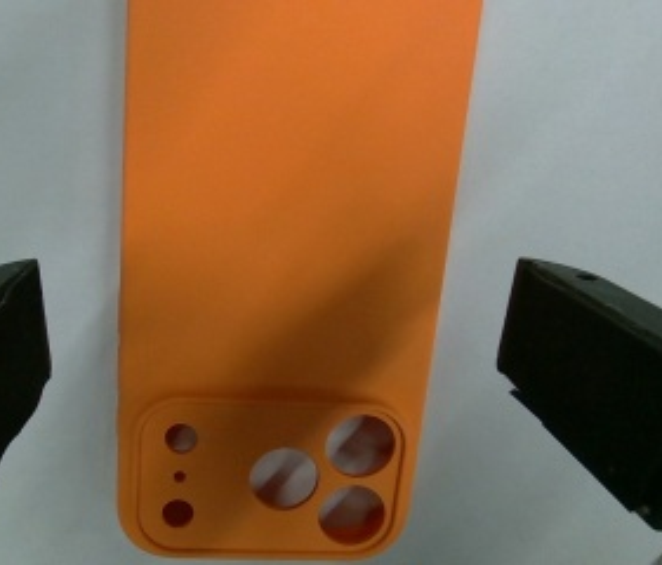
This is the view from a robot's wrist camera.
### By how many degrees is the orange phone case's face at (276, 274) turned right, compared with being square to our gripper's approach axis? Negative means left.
4

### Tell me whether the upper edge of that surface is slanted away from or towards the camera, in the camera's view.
Towards the camera.

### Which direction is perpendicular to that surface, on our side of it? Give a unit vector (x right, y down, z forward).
[0.23, 0.18, -0.96]

